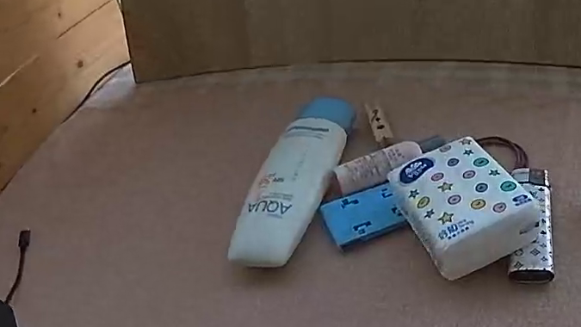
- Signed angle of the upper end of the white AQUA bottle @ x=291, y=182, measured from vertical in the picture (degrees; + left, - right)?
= -28
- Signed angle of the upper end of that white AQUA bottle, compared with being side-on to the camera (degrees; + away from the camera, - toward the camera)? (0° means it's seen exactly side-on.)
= 41
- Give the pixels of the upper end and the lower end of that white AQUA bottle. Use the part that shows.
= x=340, y=96 and x=246, y=270
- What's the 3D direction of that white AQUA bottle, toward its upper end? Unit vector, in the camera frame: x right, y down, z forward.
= (0.37, -0.65, 0.66)
